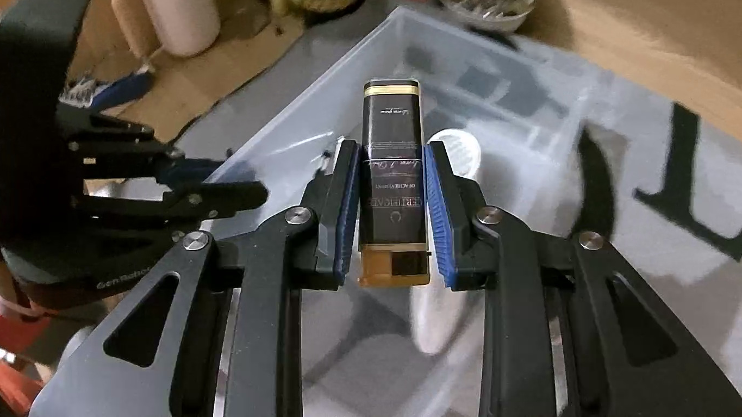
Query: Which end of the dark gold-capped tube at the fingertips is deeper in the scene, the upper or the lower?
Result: The upper end.
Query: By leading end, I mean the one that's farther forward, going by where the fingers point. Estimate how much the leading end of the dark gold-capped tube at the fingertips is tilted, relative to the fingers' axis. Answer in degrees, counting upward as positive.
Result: 41
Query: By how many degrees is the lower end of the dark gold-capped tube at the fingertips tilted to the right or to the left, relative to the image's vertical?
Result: To the right by 2 deg.
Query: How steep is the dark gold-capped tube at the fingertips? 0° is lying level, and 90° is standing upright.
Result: 12 deg.
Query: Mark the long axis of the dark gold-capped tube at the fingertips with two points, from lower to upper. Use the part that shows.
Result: column 397, row 286 and column 389, row 79
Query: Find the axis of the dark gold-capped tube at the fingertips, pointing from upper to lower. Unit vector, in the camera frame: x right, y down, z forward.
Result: x=0.01, y=0.98, z=-0.19
